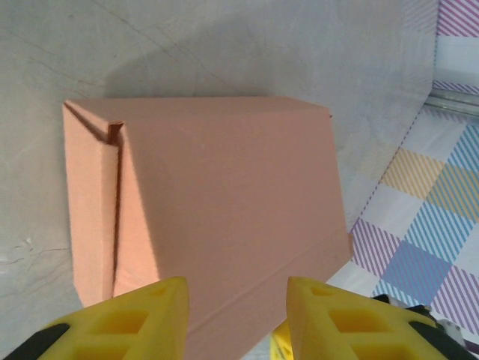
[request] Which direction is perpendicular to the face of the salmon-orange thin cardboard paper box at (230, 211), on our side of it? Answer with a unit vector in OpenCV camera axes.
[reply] [0.74, 0.05, -0.67]
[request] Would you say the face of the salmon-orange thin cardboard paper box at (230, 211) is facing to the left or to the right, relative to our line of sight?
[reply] right
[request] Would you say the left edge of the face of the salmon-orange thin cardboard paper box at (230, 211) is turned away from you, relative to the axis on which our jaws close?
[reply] nope
